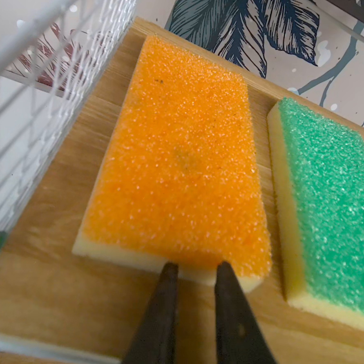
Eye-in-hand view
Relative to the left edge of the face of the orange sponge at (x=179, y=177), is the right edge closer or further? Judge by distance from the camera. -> Further
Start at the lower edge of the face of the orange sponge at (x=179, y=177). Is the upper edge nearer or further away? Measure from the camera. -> Further away
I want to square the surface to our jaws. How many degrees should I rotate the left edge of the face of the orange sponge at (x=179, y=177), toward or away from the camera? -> Turn it 21 degrees away from the camera
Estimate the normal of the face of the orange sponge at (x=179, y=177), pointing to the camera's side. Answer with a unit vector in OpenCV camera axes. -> x=0.32, y=-0.47, z=-0.82
